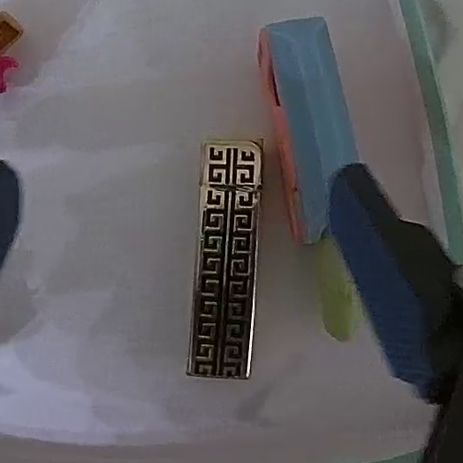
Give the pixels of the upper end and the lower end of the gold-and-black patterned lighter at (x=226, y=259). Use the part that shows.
(x=232, y=140) and (x=218, y=377)
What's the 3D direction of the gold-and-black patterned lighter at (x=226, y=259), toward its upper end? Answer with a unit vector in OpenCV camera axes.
x=0.04, y=-1.00, z=0.00
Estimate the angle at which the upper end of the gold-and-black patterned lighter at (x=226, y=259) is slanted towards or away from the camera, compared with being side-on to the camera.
Towards the camera by 3°.
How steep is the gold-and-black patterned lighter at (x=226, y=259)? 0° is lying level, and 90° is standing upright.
1°.
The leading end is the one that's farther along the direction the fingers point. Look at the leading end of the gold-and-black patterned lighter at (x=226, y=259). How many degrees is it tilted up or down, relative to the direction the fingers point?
Up by 54°.
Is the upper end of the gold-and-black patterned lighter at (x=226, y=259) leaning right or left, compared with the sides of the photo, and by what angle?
Right by 3°.
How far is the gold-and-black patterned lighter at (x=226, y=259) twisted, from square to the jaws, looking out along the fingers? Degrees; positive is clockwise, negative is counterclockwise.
4
